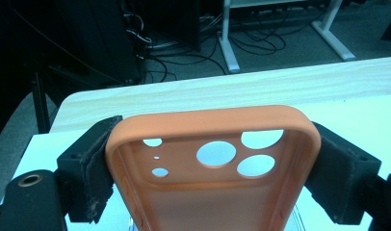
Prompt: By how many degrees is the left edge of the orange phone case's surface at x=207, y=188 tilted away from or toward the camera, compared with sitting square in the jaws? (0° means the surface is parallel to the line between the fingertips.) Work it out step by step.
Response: Normal (right, down, forward): x=0.02, y=0.55, z=-0.84
Line between the fingertips: x=1.00, y=0.00, z=0.04
Result: 1 degree away from the camera

